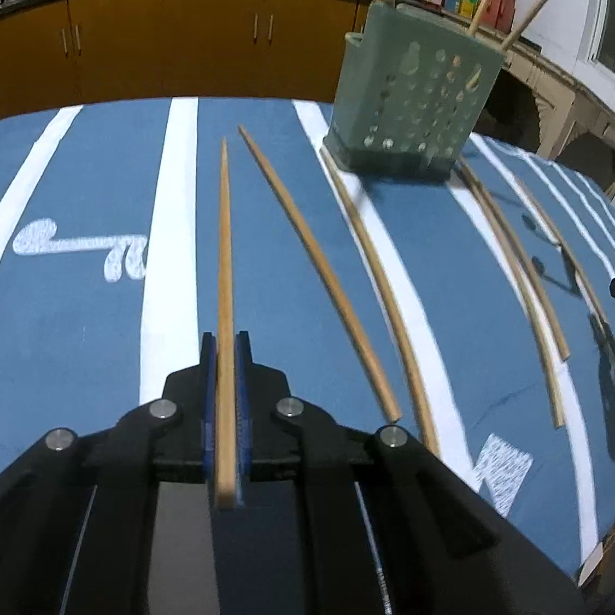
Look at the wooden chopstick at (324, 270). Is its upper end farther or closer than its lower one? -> Farther
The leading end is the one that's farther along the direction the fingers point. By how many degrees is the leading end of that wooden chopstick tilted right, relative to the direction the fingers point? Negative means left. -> -17
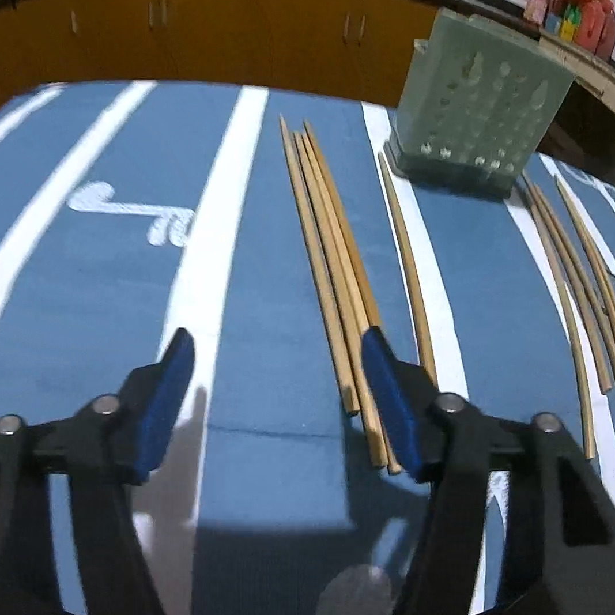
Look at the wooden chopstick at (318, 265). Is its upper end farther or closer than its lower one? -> Farther
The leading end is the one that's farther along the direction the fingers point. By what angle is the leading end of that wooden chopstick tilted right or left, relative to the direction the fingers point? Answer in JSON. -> {"direction": "left", "degrees": 8}
